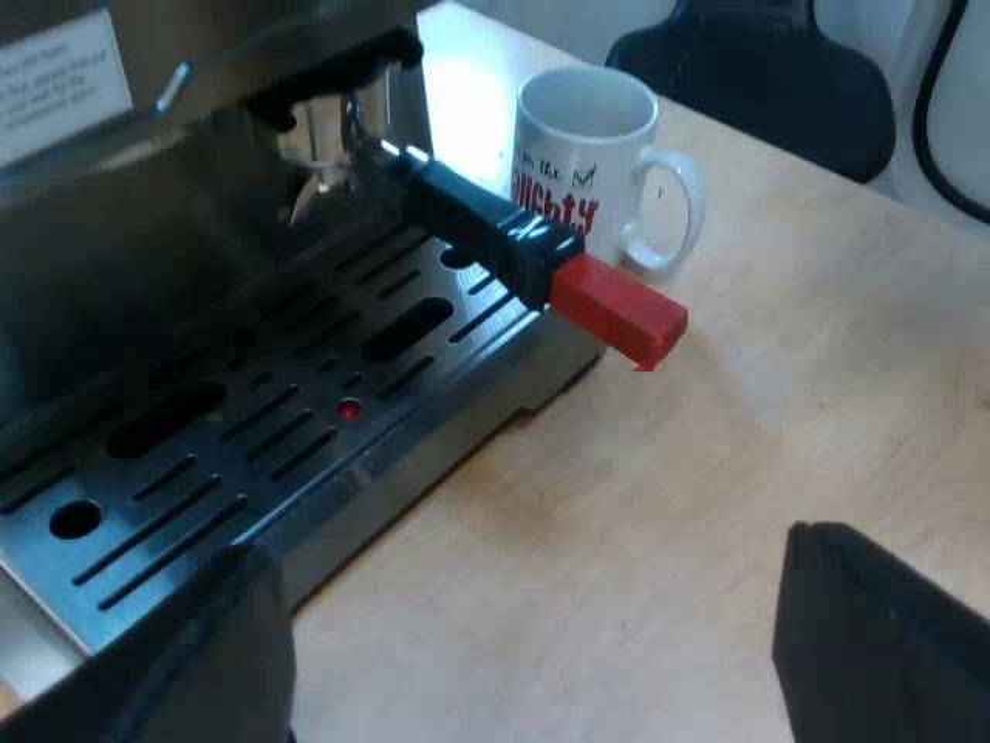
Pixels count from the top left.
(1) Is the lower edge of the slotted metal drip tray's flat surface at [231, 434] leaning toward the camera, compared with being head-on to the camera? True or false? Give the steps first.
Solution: Normal (right, down, forward): [0.06, -0.70, -0.71]
Result: True.
